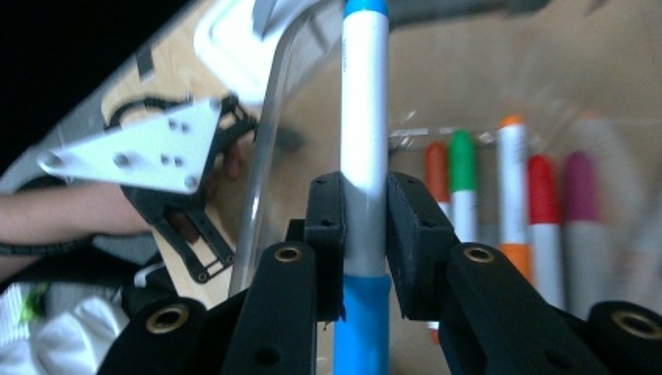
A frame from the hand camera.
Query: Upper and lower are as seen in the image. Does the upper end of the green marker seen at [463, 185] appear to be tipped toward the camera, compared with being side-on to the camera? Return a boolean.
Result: false
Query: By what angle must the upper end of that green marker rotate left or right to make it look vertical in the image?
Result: turn it right by 1°
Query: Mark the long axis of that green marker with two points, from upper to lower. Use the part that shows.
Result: [462, 130] and [464, 241]
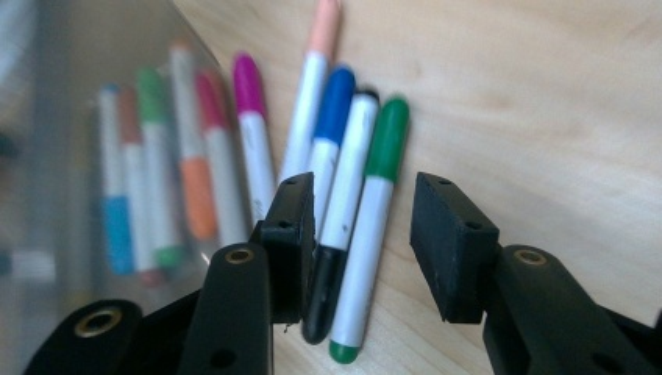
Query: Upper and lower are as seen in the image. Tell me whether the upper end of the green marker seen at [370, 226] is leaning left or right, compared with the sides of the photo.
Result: right
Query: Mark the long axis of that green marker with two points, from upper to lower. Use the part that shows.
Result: [397, 97] and [340, 363]
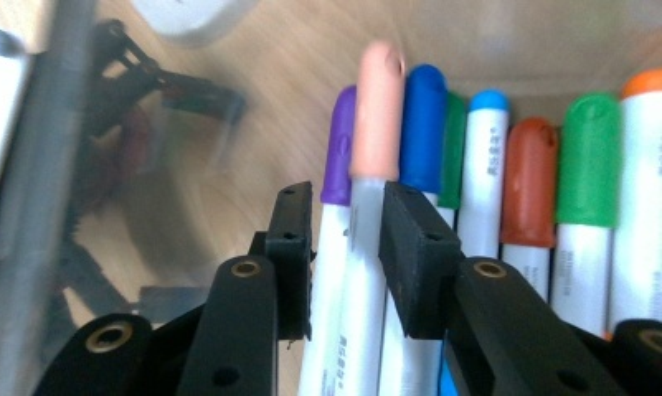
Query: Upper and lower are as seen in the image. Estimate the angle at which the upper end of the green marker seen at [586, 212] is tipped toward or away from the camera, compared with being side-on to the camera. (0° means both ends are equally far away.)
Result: away by 4°
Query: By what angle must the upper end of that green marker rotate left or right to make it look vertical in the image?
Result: turn it left by 4°
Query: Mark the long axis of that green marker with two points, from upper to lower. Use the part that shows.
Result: [595, 94] and [577, 330]
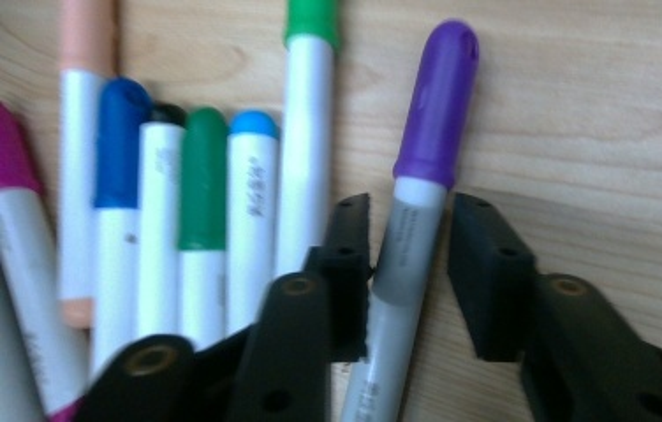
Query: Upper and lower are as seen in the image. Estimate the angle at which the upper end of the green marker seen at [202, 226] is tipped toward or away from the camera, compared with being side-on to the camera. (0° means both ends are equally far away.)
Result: away by 5°
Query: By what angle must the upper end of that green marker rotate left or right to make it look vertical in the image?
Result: turn it left by 1°
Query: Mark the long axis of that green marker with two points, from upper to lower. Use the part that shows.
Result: [203, 107] and [200, 348]
